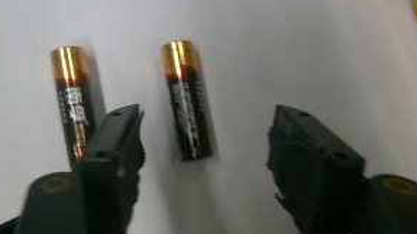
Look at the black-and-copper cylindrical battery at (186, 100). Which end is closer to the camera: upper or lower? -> lower
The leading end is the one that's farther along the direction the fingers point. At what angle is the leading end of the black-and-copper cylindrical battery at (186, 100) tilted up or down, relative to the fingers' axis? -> up by 65 degrees
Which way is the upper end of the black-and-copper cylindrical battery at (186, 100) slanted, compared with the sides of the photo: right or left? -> left
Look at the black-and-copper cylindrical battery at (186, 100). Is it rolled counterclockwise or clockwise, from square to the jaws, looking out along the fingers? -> counterclockwise
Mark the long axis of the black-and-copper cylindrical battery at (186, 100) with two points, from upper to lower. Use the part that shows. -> (176, 40) and (197, 159)
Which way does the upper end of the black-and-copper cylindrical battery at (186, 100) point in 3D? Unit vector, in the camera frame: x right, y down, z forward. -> x=-0.18, y=-0.98, z=0.10
